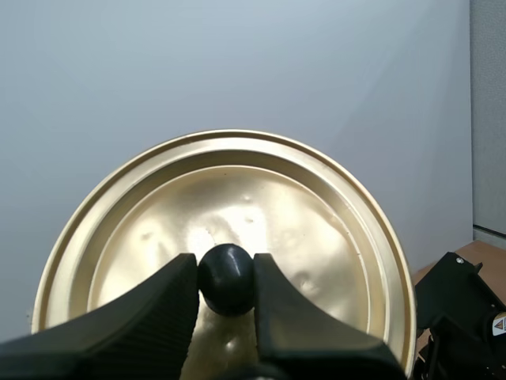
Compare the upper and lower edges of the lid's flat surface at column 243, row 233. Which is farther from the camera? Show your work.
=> Normal (right, down, forward): [-0.01, -0.36, -0.93]
Result: The upper edge.
